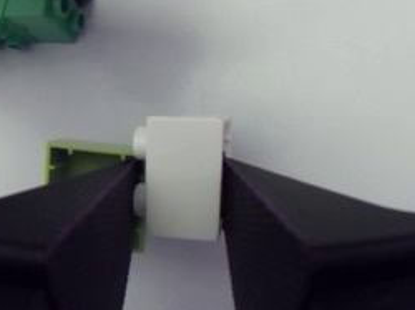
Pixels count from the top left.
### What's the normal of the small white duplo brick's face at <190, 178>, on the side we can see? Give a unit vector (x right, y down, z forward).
(-0.05, 0.16, -0.99)

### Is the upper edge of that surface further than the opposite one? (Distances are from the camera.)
No.

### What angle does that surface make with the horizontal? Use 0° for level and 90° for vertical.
12 degrees.

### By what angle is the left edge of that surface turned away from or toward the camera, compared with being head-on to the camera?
Away from the camera by 5 degrees.

